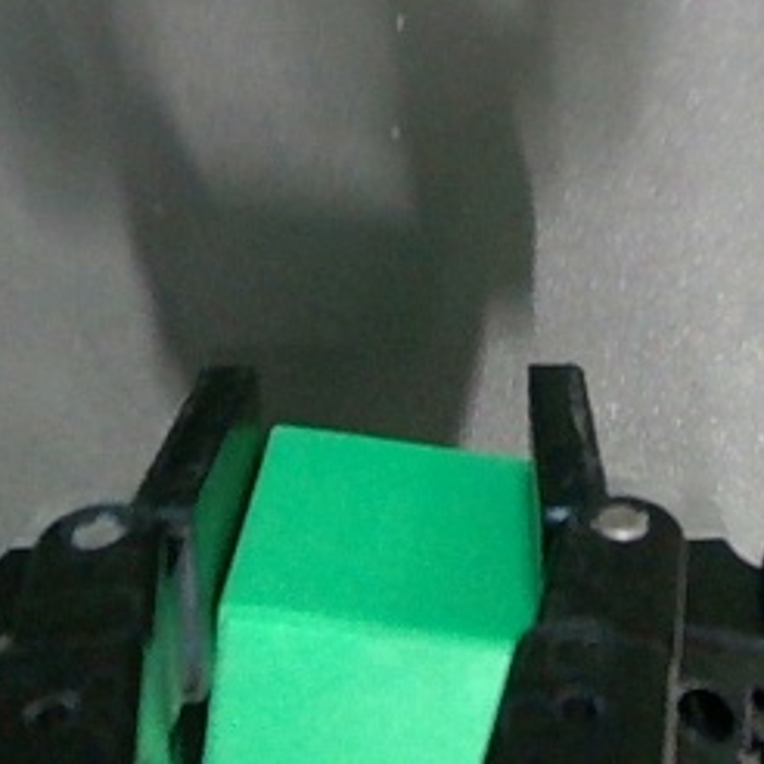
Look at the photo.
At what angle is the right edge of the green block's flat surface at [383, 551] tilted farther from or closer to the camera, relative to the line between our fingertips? 5° farther from the camera.
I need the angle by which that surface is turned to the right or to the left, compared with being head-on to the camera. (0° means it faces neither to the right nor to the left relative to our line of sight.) 2° to the right.
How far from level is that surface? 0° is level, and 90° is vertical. 89°.
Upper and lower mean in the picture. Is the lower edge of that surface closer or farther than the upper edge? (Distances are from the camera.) Closer.
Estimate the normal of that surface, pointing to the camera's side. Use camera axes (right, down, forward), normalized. x=0.03, y=-0.82, z=-0.57
